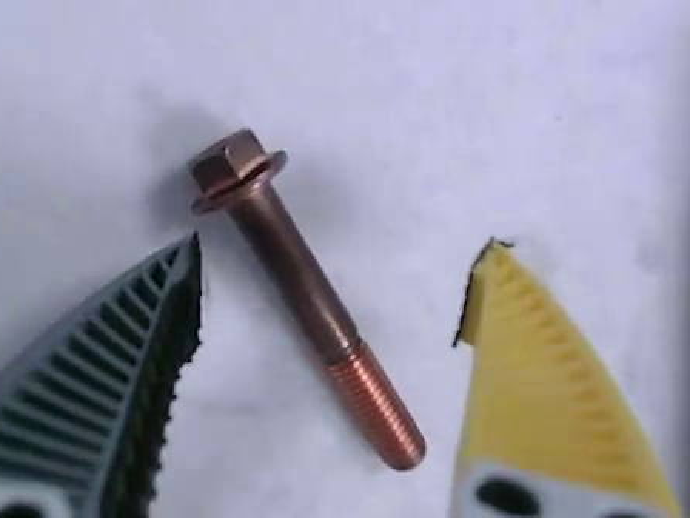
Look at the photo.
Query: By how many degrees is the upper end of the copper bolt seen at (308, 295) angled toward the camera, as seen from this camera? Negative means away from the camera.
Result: 20
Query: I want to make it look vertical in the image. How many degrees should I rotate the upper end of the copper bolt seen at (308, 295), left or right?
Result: Turn it 31 deg right.
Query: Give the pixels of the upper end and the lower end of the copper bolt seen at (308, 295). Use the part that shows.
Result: (216, 142) and (412, 467)
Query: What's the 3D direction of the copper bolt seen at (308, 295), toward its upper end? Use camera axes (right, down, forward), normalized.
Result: (-0.48, -0.82, -0.30)
